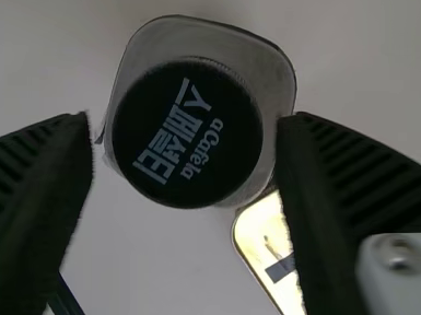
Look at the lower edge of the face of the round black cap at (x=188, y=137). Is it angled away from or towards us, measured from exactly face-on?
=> Away
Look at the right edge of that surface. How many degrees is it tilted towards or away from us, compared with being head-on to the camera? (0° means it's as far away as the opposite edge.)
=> Towards by 5 degrees
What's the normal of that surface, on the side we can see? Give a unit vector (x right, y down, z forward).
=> x=-0.04, y=0.21, z=-0.98
